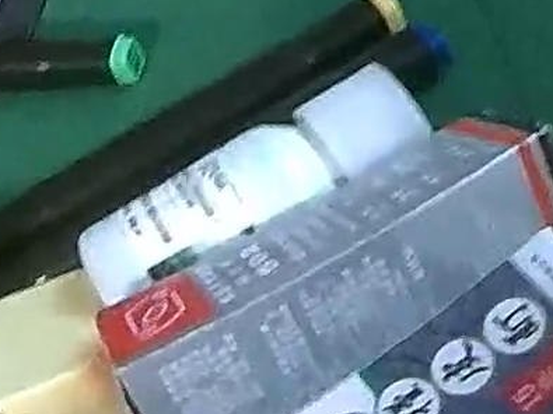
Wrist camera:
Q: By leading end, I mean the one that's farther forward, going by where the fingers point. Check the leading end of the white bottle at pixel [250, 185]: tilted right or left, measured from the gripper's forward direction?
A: Right.
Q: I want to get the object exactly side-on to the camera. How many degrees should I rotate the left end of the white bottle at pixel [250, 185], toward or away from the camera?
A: Turn it 1° toward the camera.
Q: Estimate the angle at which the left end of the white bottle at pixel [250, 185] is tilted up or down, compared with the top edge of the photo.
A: 28° down.
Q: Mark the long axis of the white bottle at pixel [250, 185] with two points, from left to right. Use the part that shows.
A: [85, 270] and [412, 93]
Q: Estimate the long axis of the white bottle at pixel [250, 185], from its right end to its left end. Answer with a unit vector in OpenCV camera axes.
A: x=-0.87, y=0.49, z=0.01
